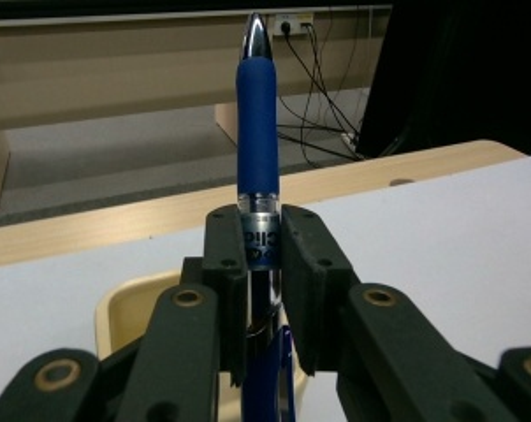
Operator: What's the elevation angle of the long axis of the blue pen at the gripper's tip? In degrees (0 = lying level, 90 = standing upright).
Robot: 48°
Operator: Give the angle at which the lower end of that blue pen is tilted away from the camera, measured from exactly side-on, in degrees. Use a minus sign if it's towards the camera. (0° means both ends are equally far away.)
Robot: -8
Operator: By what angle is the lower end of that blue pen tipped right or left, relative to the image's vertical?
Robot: 2° right
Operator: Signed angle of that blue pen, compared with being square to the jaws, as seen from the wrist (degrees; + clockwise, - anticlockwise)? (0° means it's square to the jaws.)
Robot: -2
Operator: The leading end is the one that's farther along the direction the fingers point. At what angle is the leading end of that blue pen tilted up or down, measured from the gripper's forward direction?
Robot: 65° up
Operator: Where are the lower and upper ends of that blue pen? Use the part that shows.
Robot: (269, 421) and (253, 14)
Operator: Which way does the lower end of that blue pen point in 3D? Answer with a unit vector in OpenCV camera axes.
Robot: [0.04, 0.99, -0.12]
